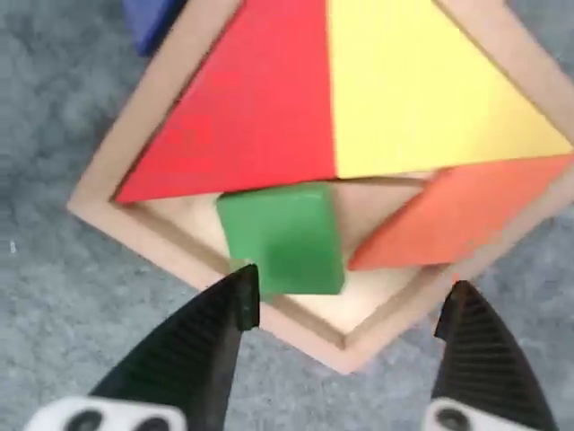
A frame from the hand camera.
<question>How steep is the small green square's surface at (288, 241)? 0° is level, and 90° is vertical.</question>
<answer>15°</answer>
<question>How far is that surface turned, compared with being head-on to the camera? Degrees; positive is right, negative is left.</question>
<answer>-19</answer>
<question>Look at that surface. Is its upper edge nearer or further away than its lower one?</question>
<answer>Nearer</answer>
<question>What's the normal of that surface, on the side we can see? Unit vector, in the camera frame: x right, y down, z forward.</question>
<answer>(-0.28, 0.47, -0.84)</answer>
